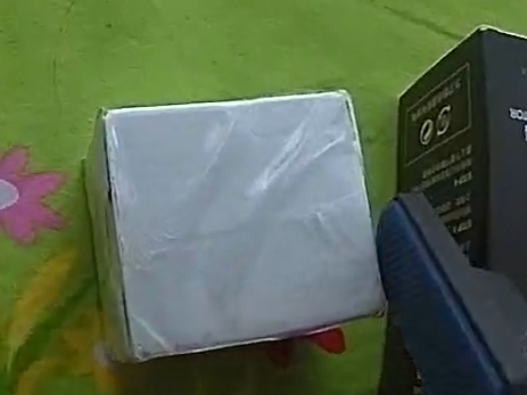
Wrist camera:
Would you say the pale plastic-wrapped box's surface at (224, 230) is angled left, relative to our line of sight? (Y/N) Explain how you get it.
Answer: Normal (right, down, forward): (0.30, -0.16, -0.94)
Result: N
